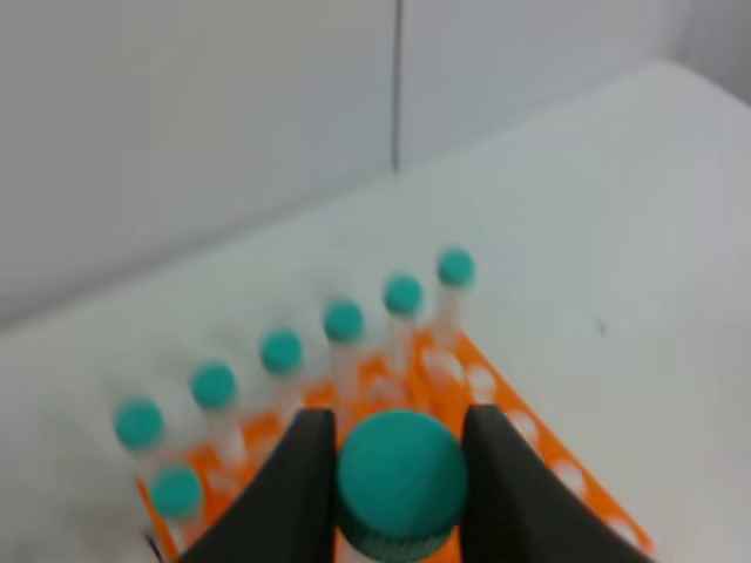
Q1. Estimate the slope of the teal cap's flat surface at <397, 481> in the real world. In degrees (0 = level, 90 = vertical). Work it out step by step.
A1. Normal (right, down, forward): x=0.09, y=-0.69, z=-0.72
Up: x=0.04, y=-0.66, z=-0.75
Result: 3°

